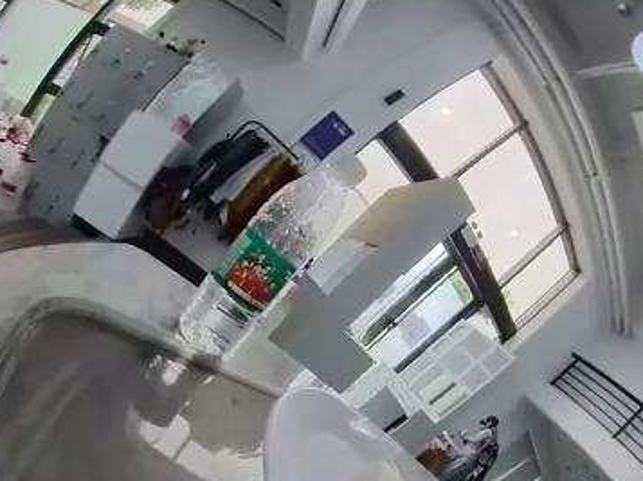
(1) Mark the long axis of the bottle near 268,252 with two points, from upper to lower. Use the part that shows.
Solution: 356,158 and 196,347
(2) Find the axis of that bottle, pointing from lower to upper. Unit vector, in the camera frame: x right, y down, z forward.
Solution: (0.65, -0.72, 0.24)
